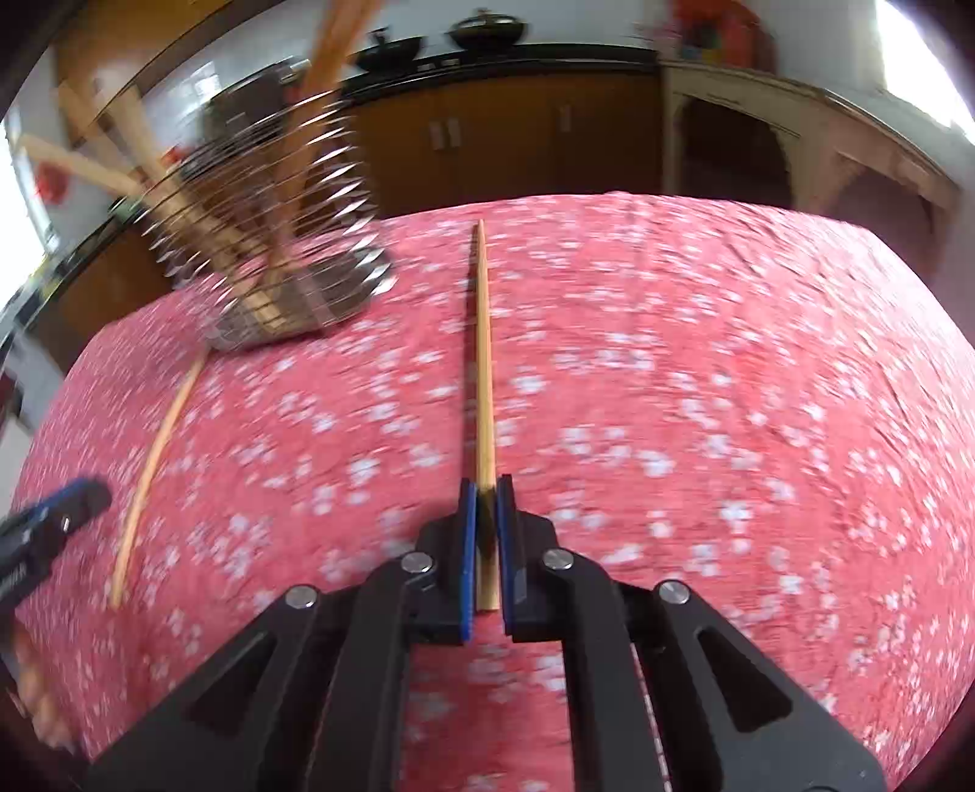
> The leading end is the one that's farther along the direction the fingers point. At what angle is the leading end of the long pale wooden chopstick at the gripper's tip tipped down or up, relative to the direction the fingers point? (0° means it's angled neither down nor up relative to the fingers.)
35 degrees up
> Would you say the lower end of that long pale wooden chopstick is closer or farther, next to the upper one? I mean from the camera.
Closer
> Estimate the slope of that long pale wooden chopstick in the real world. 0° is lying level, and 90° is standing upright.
1 degree
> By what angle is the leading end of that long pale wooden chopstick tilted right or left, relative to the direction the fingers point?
1 degree left
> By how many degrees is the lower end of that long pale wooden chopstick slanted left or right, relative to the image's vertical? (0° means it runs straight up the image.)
1 degree right
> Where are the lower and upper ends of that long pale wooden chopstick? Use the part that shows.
(488, 610) and (481, 220)
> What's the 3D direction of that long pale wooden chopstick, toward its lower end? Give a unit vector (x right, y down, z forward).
(0.02, 0.76, -0.65)
